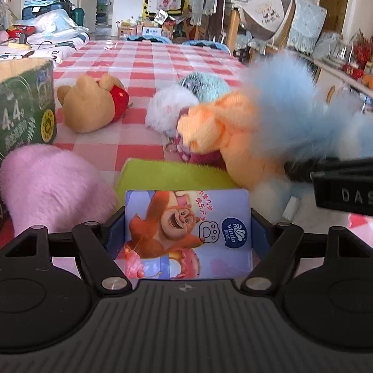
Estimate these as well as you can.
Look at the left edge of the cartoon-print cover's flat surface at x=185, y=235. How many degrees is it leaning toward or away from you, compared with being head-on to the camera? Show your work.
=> Normal (right, down, forward): [-0.02, -0.31, -0.95]
Result: away from me by 1 deg
